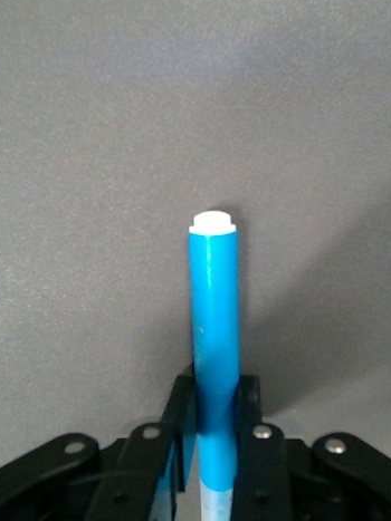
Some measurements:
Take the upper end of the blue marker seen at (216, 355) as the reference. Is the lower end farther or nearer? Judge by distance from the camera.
farther
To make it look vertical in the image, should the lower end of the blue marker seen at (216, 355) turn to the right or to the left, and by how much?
0 degrees
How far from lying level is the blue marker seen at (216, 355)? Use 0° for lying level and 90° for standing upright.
4 degrees
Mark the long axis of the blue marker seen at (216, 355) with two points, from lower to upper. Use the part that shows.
(217, 520) and (215, 211)
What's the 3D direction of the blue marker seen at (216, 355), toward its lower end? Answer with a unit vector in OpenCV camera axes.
(0.02, 0.96, 0.26)
